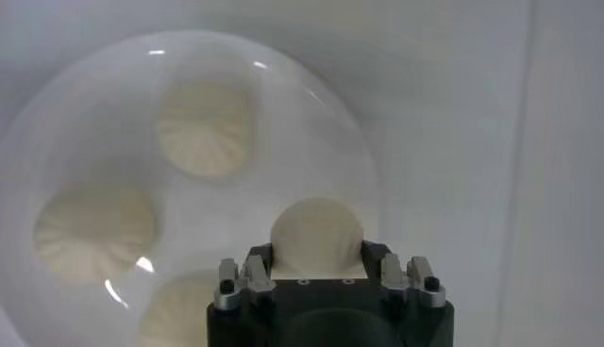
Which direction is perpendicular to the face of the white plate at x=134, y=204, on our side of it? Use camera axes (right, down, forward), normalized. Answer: [0.28, 0.07, -0.96]
